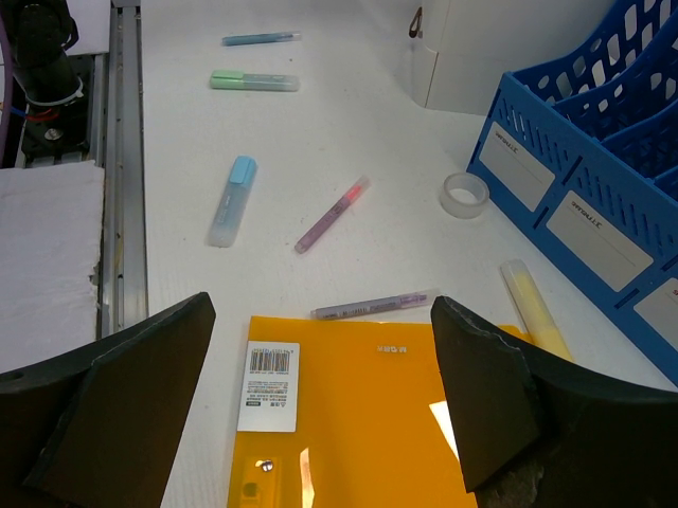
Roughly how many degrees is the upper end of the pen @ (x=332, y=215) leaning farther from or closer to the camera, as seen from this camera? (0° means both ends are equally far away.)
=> 34° farther from the camera.
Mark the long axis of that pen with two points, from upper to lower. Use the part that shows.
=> (x=367, y=178) and (x=297, y=251)
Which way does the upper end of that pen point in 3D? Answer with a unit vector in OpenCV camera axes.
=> x=0.57, y=-0.65, z=0.50
